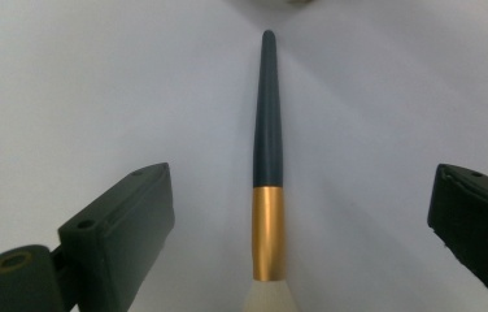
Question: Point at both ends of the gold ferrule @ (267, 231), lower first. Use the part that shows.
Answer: (269, 280) and (266, 186)

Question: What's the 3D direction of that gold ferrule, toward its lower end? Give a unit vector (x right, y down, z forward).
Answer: [0.00, 0.96, -0.28]

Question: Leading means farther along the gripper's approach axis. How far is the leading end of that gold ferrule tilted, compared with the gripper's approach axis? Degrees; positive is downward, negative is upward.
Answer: -56

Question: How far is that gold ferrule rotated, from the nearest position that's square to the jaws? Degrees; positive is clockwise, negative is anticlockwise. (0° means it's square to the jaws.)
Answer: -2

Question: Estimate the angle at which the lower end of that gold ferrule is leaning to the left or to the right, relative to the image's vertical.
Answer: To the right by 1°.

